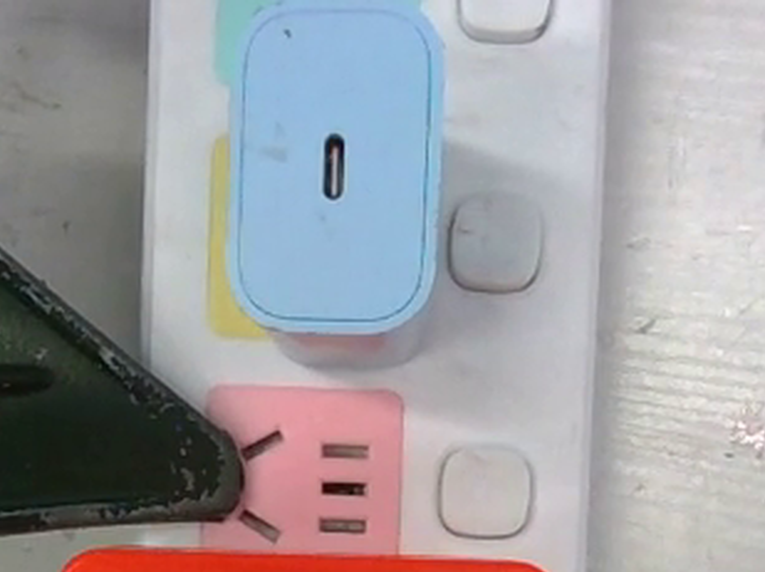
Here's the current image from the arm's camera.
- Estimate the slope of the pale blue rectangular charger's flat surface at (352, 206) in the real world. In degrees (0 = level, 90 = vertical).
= 11 deg.
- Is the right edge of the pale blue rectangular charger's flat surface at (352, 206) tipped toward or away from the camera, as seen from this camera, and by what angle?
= Toward the camera by 8 deg.
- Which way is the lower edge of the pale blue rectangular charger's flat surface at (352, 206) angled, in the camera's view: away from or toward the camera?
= Toward the camera.
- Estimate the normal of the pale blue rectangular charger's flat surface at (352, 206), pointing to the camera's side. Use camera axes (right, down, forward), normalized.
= [-0.10, -0.22, -0.97]
